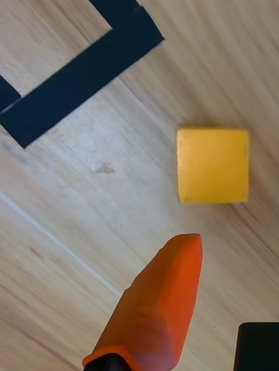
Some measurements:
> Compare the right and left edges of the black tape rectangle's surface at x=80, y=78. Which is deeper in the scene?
left
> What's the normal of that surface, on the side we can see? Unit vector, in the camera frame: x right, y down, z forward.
[-0.12, 0.19, -0.97]
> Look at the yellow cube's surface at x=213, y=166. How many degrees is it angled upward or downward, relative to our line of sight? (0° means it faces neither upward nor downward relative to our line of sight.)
8° down
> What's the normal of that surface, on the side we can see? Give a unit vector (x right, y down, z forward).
[-0.14, 0.19, -0.97]
